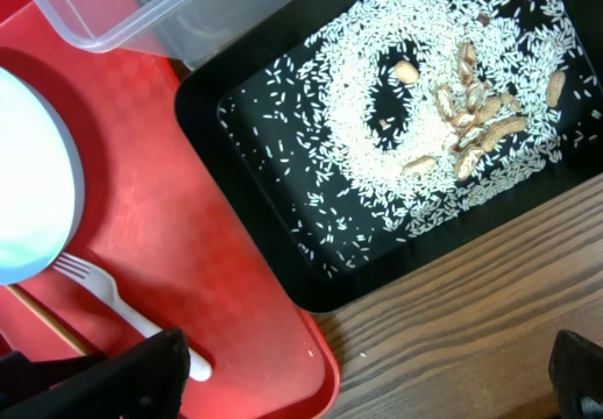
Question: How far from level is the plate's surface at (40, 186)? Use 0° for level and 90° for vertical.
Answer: 1°

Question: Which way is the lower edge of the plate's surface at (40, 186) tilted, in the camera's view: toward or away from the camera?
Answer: away

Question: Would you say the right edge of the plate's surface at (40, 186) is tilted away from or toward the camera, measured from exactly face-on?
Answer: toward

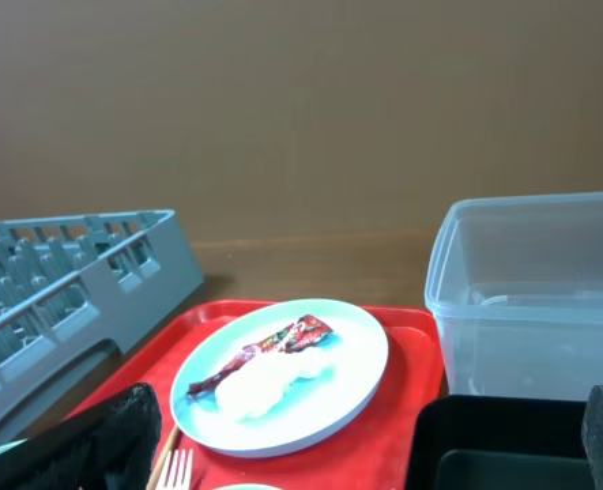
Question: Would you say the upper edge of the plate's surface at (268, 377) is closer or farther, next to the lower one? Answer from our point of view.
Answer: farther

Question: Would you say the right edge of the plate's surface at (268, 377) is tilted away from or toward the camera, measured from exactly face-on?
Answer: toward

